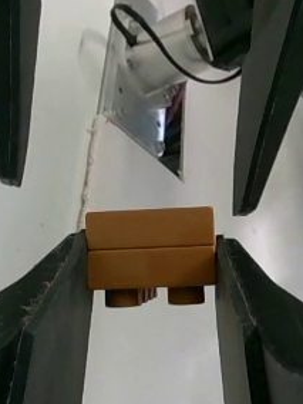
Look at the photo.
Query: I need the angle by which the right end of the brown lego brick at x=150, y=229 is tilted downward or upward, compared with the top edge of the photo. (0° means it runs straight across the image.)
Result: 1° upward.
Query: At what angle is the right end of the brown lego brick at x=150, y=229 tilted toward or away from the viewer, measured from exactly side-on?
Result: 4° toward the viewer.
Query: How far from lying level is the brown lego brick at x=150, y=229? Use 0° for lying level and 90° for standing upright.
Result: 55°.
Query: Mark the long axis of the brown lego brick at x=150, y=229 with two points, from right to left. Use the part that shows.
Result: x=213, y=228 and x=85, y=229
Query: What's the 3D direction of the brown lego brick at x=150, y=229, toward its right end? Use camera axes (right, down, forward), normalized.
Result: [1.00, -0.01, -0.06]
